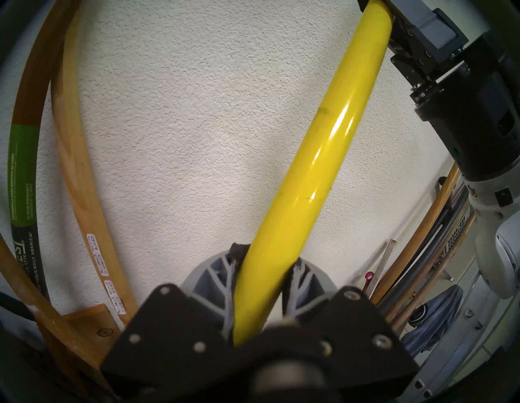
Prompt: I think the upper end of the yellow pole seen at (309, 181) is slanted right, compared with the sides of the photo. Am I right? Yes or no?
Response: Yes

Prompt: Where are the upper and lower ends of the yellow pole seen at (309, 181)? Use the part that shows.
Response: (386, 2) and (228, 339)

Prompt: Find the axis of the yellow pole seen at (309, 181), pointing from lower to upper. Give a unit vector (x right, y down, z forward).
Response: [0.45, -0.89, 0.03]

